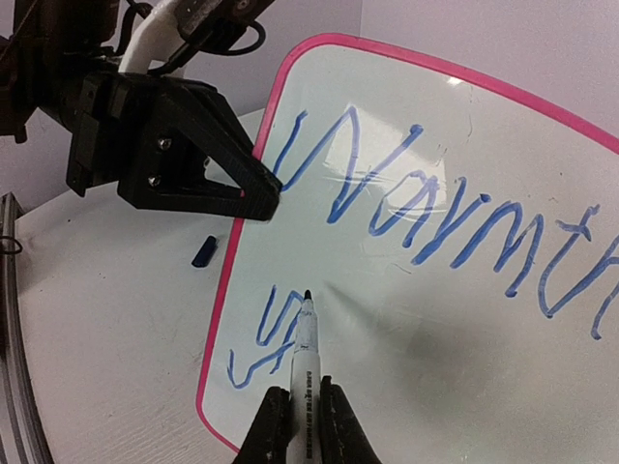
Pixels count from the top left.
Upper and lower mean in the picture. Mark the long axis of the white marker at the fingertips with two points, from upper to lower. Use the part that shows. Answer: <306, 290> and <305, 463>
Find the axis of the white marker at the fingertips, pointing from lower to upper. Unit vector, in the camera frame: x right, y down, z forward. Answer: x=-0.01, y=-0.38, z=0.93
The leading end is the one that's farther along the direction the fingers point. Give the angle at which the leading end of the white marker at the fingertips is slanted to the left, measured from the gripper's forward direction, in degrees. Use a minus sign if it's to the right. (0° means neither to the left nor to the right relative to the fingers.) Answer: -1
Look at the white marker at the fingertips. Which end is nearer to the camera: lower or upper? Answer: The lower end
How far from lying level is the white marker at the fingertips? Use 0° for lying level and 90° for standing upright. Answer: 26°
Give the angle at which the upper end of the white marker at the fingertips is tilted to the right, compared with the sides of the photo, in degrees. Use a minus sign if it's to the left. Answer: 0
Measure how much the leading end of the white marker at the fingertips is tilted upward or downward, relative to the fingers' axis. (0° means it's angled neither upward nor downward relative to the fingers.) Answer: Downward by 4°
